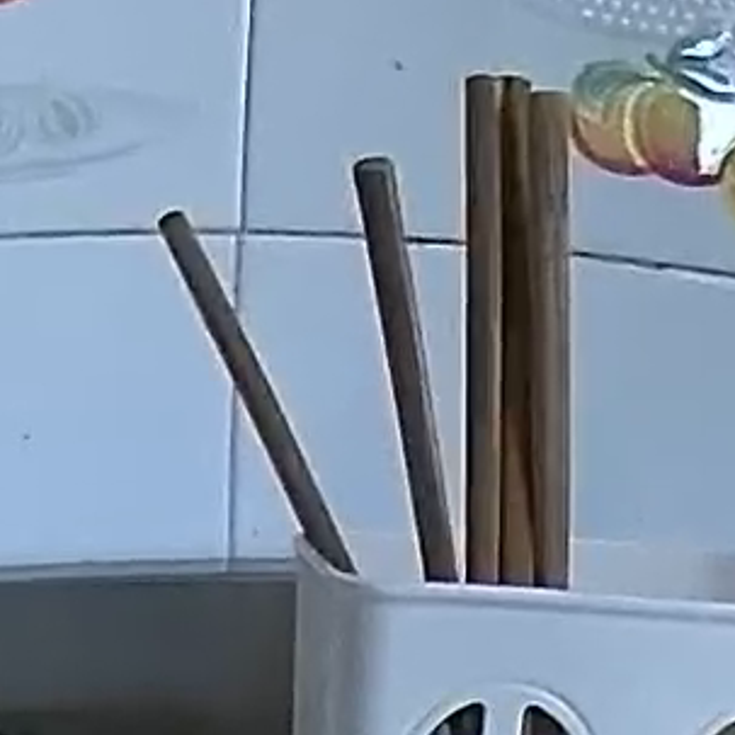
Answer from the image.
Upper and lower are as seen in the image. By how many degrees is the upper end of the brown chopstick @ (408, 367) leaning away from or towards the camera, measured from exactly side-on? Towards the camera by 26 deg.
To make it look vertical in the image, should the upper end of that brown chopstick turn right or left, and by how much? Turn it right by 10 deg.
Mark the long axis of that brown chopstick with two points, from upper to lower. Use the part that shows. (370, 156) and (443, 581)
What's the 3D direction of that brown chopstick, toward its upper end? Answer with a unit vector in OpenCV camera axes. [-0.16, -0.89, -0.43]
